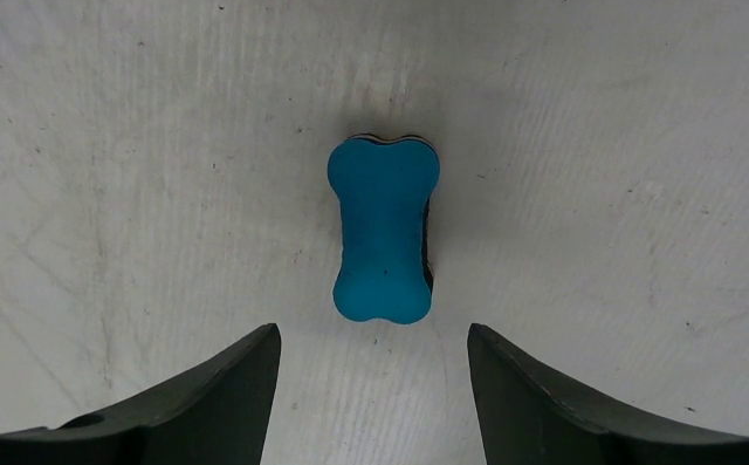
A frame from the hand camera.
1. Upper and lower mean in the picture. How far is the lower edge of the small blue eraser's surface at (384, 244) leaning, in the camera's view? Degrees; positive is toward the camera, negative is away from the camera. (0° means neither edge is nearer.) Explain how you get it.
Normal (right, down, forward): x=-0.08, y=0.33, z=-0.94
Result: -21
